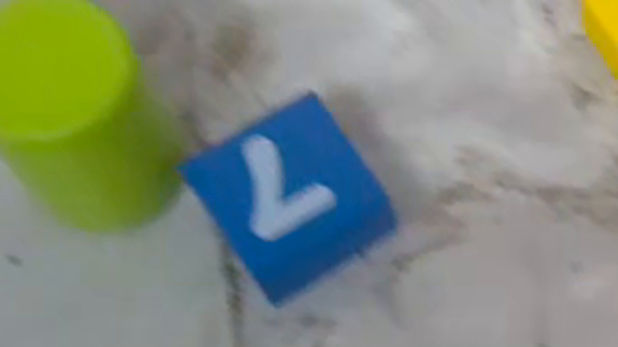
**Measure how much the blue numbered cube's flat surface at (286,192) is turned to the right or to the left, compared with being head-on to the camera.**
to the left by 12°

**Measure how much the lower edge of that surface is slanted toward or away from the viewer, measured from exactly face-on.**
toward the viewer by 25°

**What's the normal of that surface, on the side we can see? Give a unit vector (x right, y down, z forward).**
[-0.17, -0.42, -0.89]

